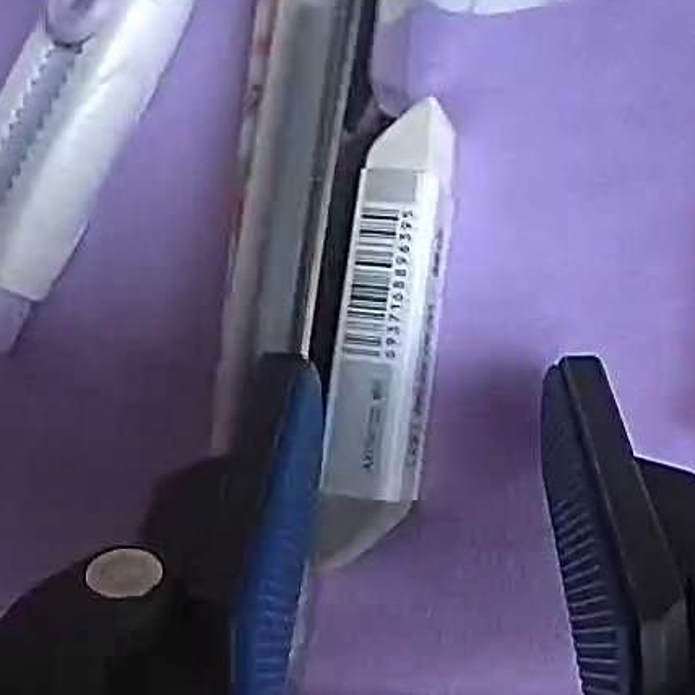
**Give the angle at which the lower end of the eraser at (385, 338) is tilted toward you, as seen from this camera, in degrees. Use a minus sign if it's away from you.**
4

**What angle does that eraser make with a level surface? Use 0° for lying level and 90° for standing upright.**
3 deg

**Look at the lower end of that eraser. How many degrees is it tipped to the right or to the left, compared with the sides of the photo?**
7 deg to the left

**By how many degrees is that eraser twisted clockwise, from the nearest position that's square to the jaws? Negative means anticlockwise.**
7

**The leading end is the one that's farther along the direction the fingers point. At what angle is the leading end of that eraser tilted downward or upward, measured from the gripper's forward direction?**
60 deg upward

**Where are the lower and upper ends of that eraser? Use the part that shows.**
(356, 577) and (414, 98)

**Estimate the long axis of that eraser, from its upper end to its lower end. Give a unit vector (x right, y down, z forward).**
(-0.13, 0.99, -0.05)

